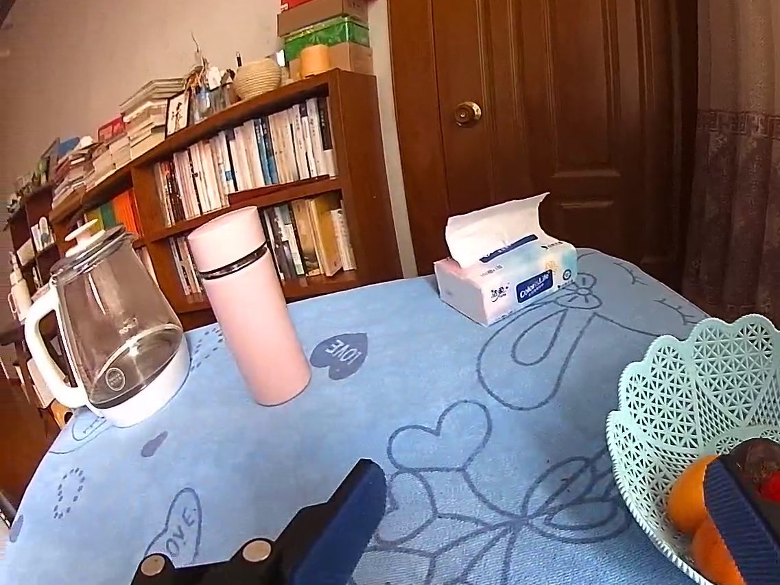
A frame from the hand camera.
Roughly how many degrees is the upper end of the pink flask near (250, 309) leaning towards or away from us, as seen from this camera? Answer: 21° towards us
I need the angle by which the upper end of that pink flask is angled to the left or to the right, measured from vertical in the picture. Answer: 21° to the left
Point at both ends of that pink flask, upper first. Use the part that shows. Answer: (219, 216) and (290, 398)
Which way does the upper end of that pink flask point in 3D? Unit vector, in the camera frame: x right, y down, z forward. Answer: x=-0.23, y=-0.88, z=-0.41
